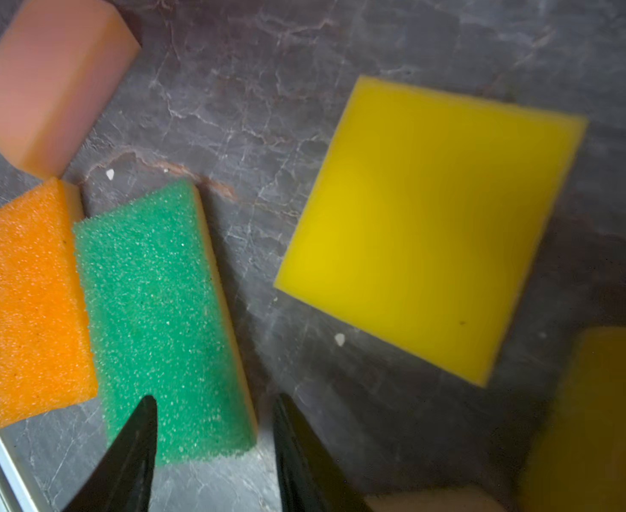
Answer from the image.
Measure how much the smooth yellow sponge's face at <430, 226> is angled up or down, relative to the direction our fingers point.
up by 37°
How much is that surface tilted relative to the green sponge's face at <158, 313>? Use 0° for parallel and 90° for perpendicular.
1°
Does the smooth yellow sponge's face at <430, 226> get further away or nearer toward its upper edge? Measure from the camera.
further away
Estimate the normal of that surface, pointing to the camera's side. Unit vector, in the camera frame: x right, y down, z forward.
[0.01, -0.15, -0.99]
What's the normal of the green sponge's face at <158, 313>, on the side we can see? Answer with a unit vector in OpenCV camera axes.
[0.01, -0.13, -0.99]
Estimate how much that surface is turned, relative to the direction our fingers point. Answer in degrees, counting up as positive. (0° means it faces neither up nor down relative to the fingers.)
36
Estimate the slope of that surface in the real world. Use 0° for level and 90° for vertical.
2°
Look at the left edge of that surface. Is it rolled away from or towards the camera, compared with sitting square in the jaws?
away from the camera
